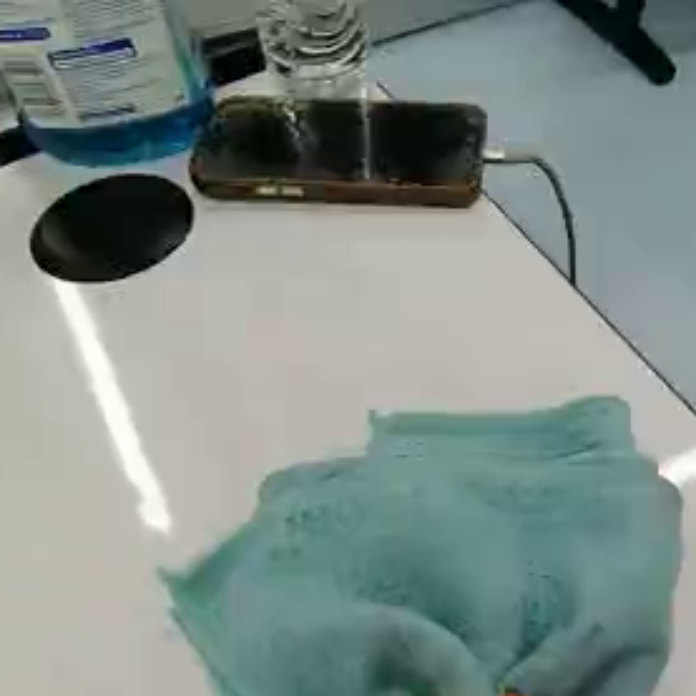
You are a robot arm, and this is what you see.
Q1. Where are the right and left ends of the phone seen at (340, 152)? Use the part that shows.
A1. (485, 157) and (186, 148)

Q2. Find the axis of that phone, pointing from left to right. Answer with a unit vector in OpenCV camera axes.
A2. [0.97, 0.00, -0.23]

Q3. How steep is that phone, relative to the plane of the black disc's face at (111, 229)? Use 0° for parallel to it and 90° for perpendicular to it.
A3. 0 degrees

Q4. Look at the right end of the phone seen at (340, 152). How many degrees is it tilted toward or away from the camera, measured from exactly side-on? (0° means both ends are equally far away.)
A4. 14 degrees toward the camera

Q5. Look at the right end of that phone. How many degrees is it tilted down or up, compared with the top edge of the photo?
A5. 2 degrees down

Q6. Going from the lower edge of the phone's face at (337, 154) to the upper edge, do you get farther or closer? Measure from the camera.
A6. farther

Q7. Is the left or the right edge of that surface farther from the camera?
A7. the left edge

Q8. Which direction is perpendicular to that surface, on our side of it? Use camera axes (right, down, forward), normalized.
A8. [-0.16, -0.71, -0.69]

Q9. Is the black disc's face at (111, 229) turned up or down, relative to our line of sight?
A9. up

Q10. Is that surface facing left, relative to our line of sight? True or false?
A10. true

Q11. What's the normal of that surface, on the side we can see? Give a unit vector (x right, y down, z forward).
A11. [-0.17, -0.71, -0.68]

